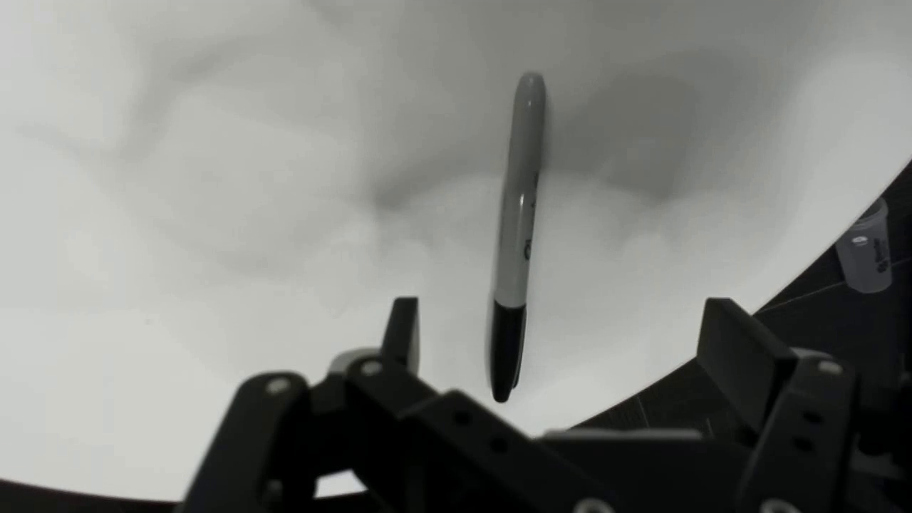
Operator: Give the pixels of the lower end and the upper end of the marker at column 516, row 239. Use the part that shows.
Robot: column 499, row 402 and column 533, row 72
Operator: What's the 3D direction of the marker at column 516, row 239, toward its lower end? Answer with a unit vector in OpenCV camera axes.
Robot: [-0.06, 0.94, 0.34]
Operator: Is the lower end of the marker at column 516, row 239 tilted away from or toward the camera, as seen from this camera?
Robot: away
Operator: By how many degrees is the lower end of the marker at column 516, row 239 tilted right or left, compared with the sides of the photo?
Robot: 6 degrees left
